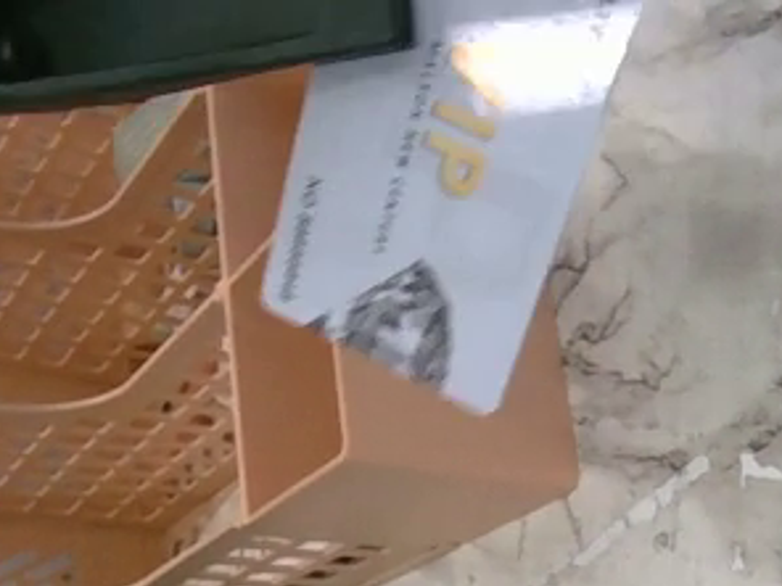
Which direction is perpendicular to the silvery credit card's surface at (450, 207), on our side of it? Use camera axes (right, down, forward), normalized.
[-0.46, 0.18, -0.87]

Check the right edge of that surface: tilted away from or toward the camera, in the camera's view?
toward

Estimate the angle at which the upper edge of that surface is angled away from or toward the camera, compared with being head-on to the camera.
toward by 7 deg

